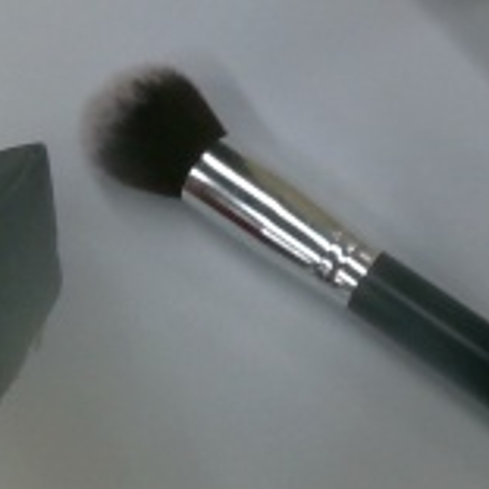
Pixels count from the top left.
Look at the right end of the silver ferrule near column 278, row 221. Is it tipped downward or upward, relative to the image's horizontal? down
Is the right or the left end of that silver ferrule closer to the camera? right
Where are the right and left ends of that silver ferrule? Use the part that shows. column 362, row 279 and column 195, row 164
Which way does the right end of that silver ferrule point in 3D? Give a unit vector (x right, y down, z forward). (0.80, 0.57, -0.20)
